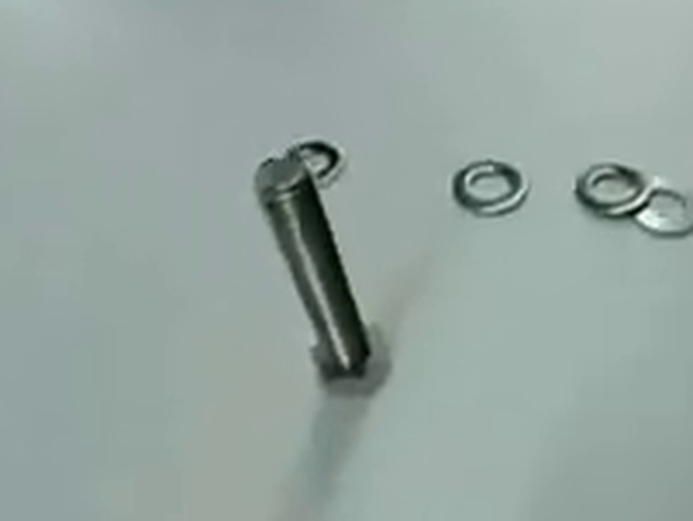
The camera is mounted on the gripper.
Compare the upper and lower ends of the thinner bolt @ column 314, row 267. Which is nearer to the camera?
The upper end
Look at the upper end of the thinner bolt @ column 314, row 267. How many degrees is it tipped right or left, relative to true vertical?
1 degree right
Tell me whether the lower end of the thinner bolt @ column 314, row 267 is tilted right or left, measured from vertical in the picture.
Right
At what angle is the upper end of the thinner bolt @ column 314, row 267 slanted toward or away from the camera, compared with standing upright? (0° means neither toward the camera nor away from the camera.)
0 degrees
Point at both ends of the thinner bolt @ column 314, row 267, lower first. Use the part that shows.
column 355, row 381 and column 275, row 154
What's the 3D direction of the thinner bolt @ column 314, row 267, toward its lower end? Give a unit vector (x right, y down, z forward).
(0.19, 0.64, 0.74)
